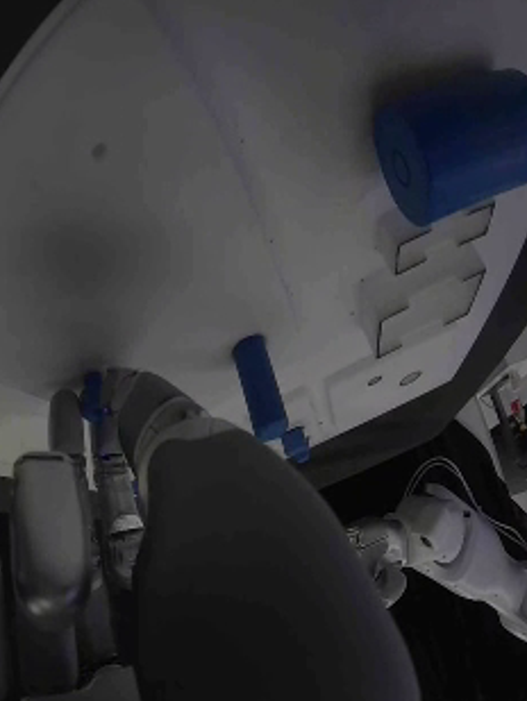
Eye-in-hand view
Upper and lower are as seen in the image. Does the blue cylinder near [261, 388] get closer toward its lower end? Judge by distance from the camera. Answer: Yep
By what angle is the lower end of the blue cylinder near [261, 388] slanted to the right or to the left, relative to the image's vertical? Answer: To the right by 17°
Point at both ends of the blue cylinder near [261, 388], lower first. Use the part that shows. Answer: [276, 439] and [244, 338]
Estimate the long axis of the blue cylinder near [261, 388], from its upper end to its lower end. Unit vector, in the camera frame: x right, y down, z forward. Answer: x=0.35, y=0.82, z=-0.46
